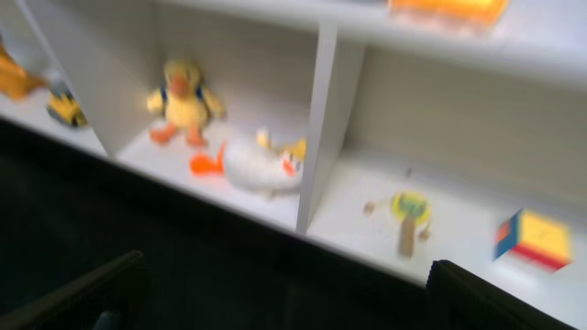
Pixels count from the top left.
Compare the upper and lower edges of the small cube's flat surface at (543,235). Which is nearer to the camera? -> lower
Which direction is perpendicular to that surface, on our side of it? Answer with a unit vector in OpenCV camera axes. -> (0.05, -0.62, -0.79)
